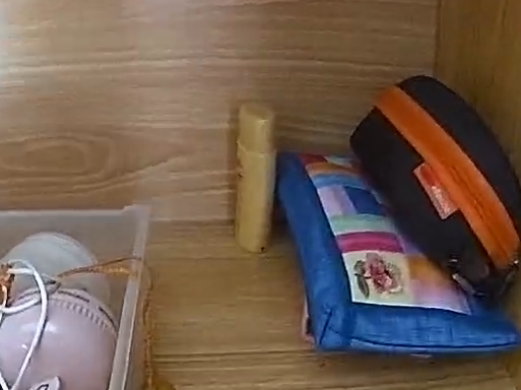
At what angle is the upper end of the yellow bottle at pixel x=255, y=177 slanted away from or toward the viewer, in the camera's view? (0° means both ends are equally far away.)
24 degrees toward the viewer
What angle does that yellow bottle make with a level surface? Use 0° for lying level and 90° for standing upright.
89 degrees
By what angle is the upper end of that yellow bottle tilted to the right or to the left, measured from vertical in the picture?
2 degrees to the right
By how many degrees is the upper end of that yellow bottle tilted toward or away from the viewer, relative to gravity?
0 degrees
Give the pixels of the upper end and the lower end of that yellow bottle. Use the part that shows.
x=256, y=103 and x=251, y=251
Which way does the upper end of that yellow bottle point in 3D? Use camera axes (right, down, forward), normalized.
(0.05, -0.90, -0.43)
